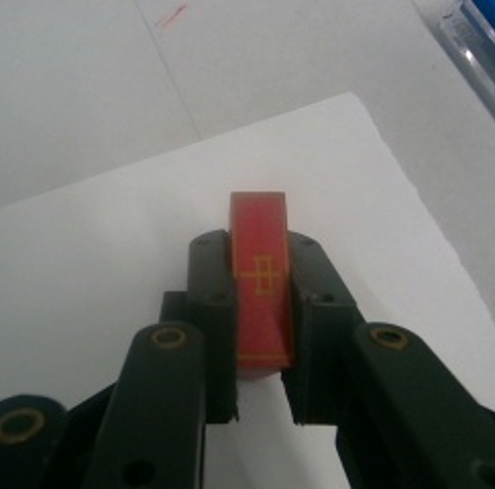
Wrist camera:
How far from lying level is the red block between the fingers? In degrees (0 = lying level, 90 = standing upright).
4 deg.
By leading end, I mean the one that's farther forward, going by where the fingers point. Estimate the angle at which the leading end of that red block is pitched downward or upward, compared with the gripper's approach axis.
49 deg up.
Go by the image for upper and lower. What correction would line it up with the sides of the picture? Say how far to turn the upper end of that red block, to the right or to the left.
Turn it 2 deg right.
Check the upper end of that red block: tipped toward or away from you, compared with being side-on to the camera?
Away.
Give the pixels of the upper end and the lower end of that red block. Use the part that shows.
(259,191) and (265,375)
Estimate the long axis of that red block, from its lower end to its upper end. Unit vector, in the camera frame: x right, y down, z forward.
[-0.02, -0.92, 0.39]
